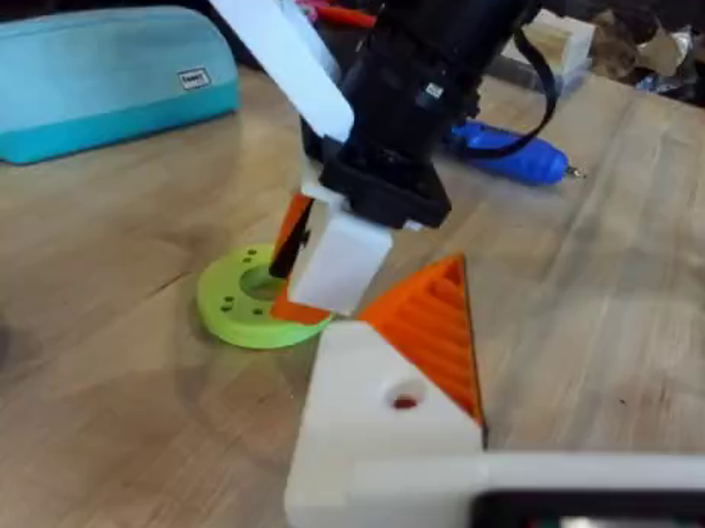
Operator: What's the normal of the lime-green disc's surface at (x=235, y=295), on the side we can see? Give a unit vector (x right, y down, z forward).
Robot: [0.03, -0.76, -0.65]
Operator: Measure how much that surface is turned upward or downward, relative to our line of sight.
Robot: Up by 47 deg
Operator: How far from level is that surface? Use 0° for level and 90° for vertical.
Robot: 2 deg
